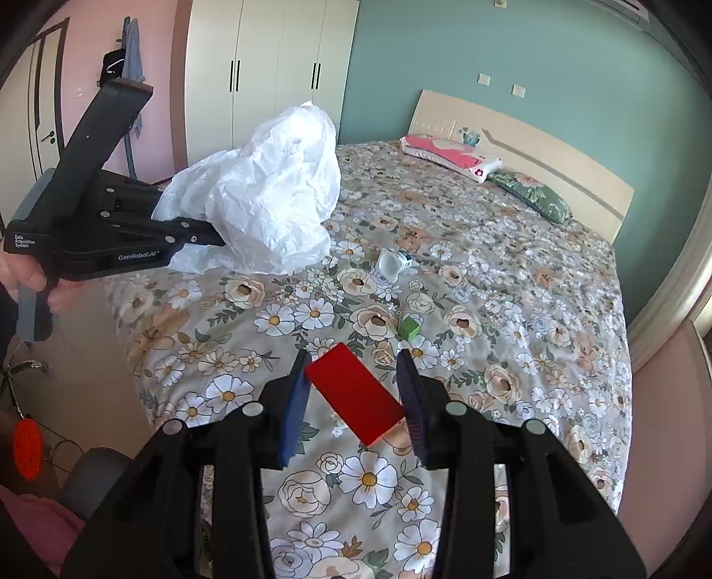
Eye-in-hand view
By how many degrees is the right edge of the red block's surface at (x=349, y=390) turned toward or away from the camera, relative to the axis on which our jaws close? 0 deg
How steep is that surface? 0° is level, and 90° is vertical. 20 deg
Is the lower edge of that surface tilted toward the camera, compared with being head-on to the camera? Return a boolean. True
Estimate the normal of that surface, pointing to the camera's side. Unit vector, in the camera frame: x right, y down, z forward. [0.02, -0.50, -0.87]
